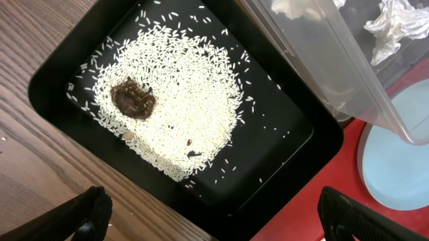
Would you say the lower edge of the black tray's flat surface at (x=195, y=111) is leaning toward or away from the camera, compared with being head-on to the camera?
away
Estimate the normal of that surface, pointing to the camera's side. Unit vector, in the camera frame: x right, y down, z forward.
x=0.16, y=0.23, z=-0.96
